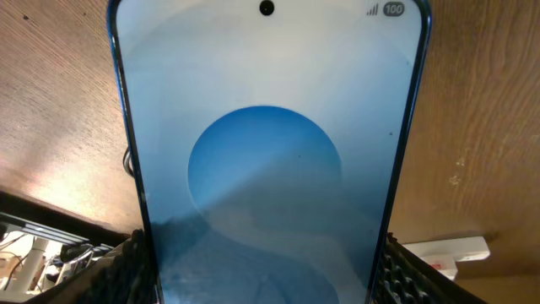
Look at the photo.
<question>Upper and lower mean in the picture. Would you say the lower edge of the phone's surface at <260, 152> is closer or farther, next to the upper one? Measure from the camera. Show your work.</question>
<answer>Normal (right, down, forward): x=-0.03, y=0.36, z=-0.93
Result: farther</answer>
